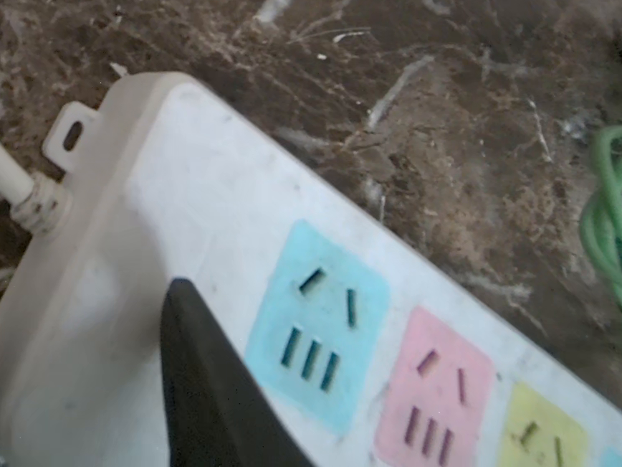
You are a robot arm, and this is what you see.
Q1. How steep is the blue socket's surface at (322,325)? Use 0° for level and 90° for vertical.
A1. 0°

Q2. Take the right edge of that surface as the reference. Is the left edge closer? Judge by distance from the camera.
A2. yes

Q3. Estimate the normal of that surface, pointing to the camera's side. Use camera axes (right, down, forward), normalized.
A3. x=0.70, y=0.17, z=-0.69

